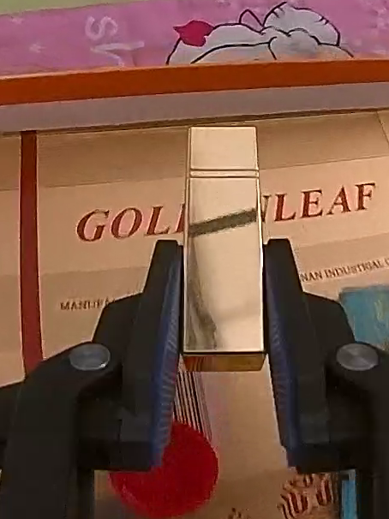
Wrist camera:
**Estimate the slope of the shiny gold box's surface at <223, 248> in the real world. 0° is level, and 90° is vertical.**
5 degrees

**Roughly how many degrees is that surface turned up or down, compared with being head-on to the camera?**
21 degrees up

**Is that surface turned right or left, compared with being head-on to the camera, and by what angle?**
4 degrees right

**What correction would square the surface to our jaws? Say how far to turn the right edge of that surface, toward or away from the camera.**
turn it 3 degrees toward the camera

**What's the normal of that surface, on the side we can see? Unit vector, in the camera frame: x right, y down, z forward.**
[0.01, -0.33, -0.94]

